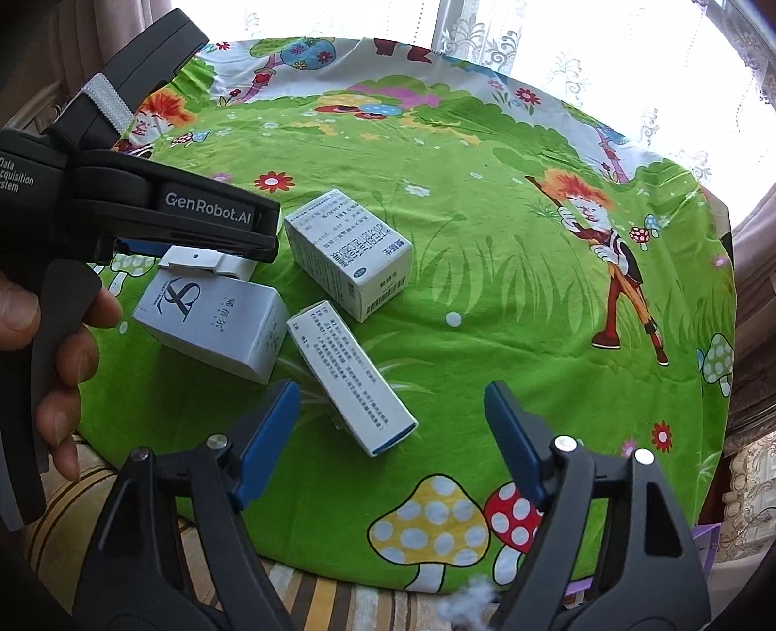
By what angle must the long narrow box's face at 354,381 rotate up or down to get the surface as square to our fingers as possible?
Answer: turn it down by 45°
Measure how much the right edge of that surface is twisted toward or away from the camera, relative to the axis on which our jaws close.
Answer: away from the camera by 6°
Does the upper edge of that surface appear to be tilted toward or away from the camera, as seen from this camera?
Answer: away from the camera
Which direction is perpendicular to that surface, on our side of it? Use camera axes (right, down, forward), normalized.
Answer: [0.09, -0.45, -0.89]
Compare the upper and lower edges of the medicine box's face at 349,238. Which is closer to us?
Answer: the lower edge
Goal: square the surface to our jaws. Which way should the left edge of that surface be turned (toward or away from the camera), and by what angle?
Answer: turn it away from the camera by 5°
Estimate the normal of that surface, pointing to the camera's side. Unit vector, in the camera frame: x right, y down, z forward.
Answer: [0.08, -0.47, -0.88]
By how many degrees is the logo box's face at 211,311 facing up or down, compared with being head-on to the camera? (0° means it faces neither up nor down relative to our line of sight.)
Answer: up by 31°
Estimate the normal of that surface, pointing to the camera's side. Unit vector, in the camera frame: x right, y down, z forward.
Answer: [0.11, -0.46, -0.88]
